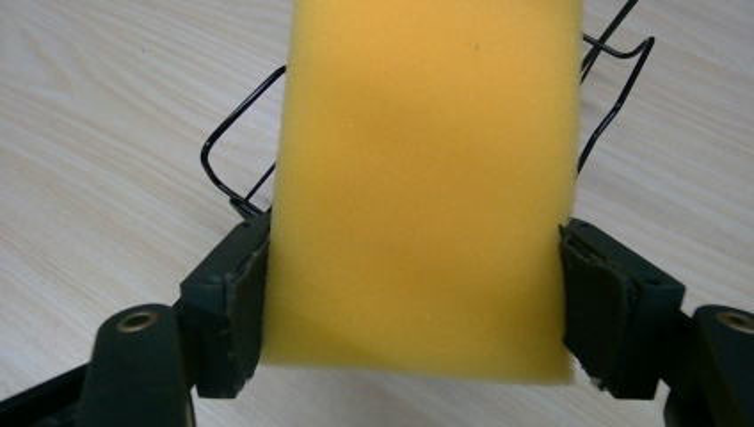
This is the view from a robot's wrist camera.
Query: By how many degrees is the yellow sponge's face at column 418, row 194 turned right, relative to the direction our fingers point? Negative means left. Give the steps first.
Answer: Normal (right, down, forward): (0.01, -0.06, -1.00)
Fingers: (-0.01, -0.31, 0.95)
Result: 0
